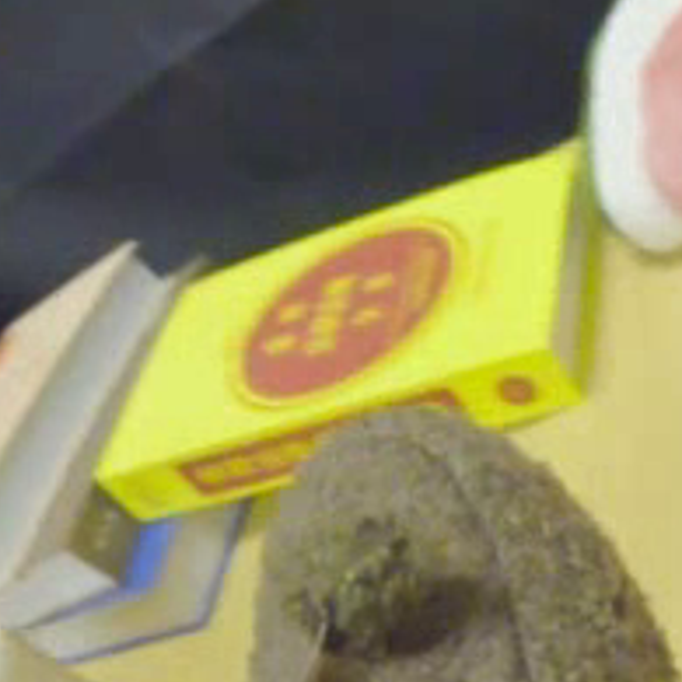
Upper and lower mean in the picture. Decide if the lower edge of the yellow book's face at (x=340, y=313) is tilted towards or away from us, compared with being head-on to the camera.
Towards
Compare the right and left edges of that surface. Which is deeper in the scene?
Left
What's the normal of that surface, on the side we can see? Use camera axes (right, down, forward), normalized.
[-0.52, -0.67, -0.54]
